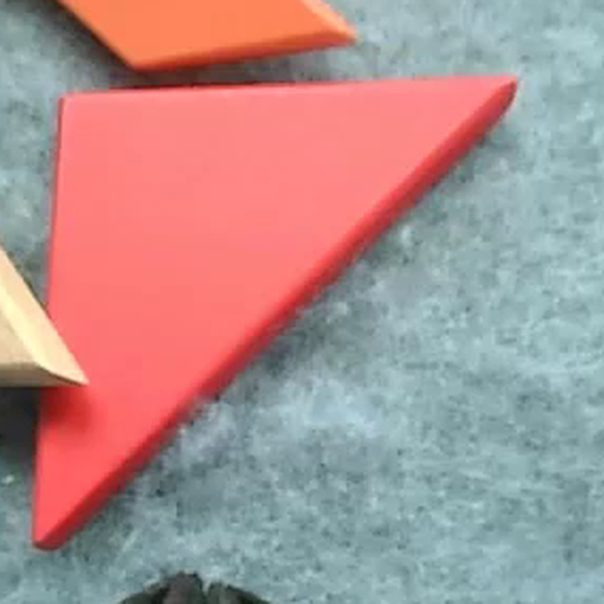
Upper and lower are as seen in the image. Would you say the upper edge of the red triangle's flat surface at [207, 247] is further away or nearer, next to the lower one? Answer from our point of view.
Further away.
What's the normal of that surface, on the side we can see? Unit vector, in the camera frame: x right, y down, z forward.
x=-0.04, y=-0.28, z=-0.96
